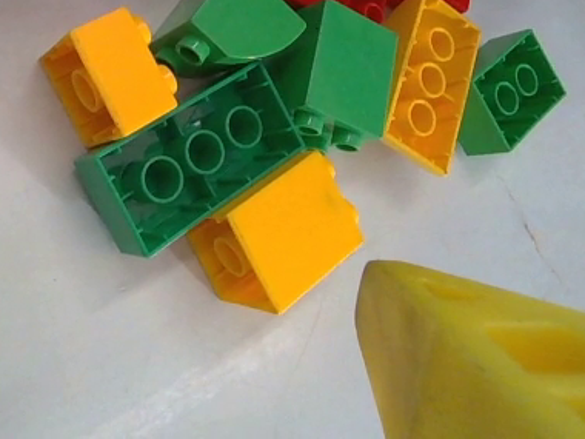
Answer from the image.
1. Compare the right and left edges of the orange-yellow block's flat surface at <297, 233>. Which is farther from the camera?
Right
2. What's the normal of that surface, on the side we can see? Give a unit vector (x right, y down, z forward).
(0.60, 0.01, -0.80)
